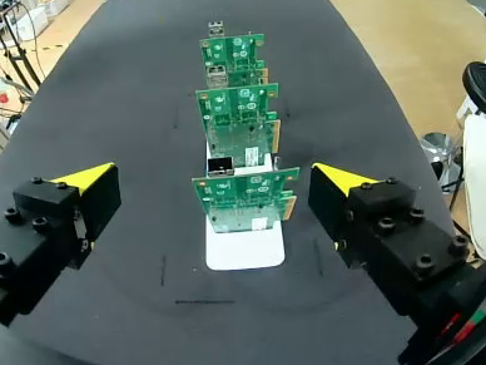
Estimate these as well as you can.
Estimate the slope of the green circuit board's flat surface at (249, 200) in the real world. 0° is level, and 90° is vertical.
89 degrees
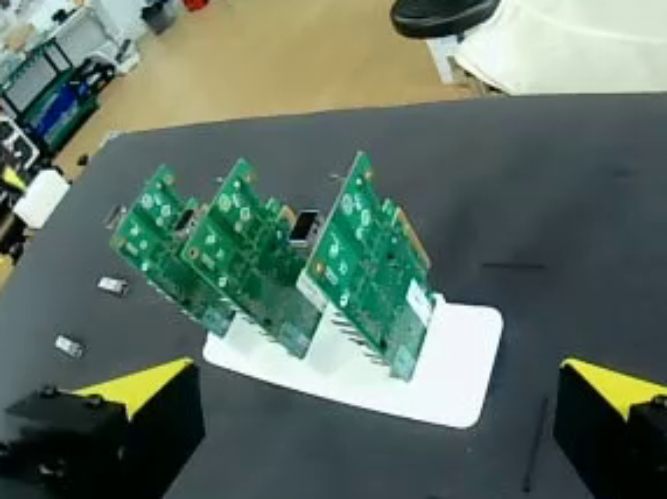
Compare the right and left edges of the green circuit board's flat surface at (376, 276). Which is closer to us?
The left edge
